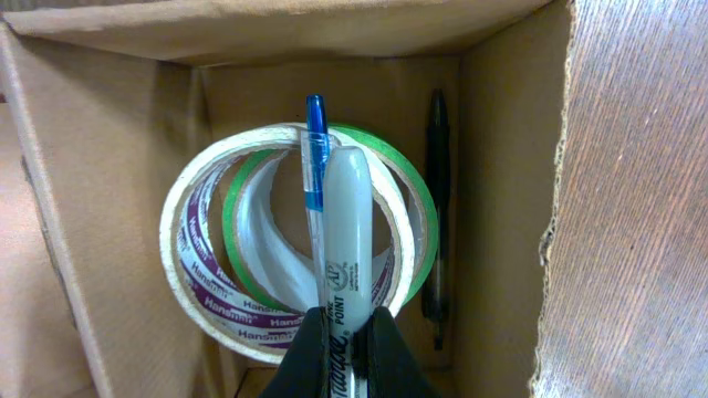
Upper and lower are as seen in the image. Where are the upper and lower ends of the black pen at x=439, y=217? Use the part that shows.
x=440, y=88 and x=437, y=349
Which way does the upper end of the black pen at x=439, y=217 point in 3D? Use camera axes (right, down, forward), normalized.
[-0.06, -0.96, -0.28]
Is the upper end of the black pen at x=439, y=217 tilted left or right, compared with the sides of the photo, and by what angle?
1 deg right.
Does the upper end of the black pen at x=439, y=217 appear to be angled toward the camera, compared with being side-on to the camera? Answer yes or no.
Yes.
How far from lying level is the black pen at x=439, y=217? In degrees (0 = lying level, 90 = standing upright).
1 deg.
